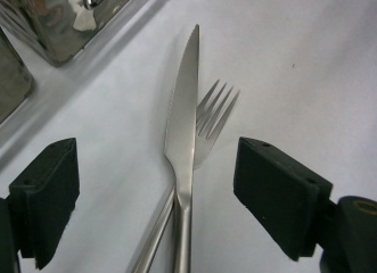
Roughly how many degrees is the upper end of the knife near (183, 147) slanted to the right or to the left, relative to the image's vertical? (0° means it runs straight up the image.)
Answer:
2 deg to the right
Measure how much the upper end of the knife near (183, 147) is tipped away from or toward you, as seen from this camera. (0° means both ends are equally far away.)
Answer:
5 deg away from me
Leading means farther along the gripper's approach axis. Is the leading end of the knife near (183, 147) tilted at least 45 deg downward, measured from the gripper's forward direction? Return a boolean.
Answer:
false
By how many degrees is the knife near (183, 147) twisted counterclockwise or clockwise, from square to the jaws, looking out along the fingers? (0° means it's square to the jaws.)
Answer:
3 deg clockwise
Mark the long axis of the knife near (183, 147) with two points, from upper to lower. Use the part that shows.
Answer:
(187, 26) and (179, 272)
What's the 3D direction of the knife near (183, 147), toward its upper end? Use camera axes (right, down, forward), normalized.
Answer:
x=0.03, y=-0.99, z=0.12
